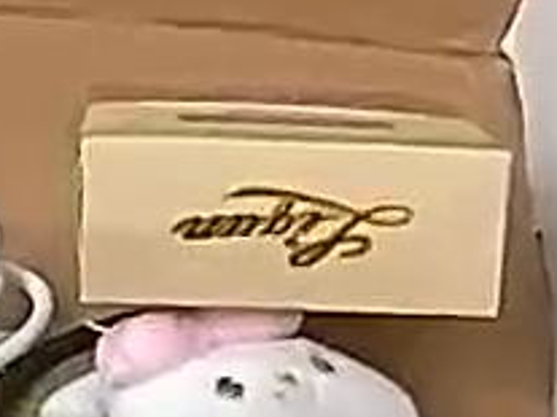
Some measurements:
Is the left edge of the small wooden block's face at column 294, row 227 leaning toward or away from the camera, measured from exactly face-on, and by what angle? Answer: 8° toward
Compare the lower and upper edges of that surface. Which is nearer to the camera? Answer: upper
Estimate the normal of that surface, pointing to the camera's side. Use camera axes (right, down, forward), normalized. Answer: (0.12, 0.17, -0.98)
